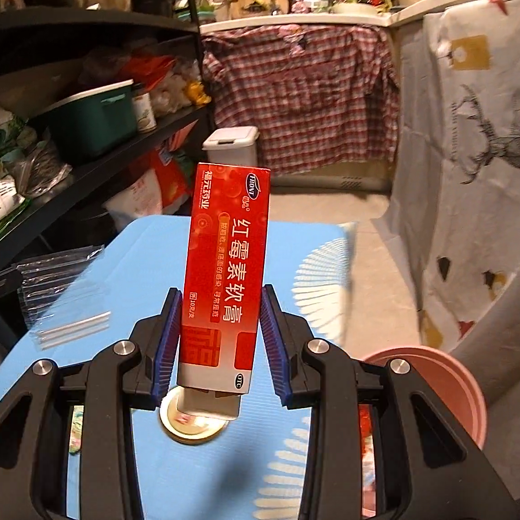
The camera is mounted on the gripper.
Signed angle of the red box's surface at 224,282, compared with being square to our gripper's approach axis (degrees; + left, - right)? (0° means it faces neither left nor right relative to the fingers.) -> 1
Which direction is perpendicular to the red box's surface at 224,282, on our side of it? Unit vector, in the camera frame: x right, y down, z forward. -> (0.13, -0.01, -0.99)
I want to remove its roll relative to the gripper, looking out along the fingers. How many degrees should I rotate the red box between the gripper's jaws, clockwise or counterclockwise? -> turn it 6° counterclockwise
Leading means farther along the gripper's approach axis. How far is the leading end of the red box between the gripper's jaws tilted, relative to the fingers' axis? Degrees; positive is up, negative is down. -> 68
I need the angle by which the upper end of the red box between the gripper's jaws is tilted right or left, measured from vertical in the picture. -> 5° right
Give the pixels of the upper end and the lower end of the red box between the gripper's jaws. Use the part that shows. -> 234,165 and 212,392
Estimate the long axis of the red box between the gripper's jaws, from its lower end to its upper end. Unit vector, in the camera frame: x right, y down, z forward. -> (0.08, -1.00, 0.02)
